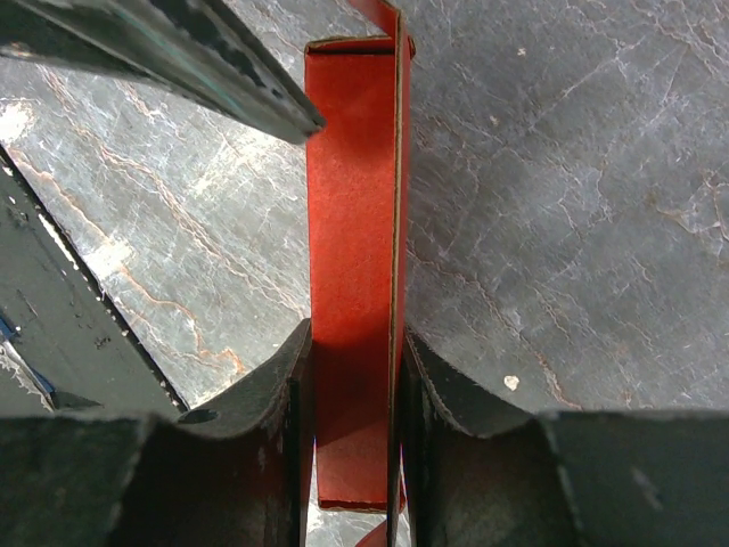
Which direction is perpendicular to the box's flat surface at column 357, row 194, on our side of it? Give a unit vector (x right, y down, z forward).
(-0.11, 0.25, -0.96)

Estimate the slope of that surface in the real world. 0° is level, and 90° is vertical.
3°

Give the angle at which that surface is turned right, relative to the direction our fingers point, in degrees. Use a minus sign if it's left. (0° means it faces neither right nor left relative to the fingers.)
-9

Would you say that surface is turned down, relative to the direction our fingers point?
no

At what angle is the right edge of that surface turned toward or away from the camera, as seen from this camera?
toward the camera by 7°

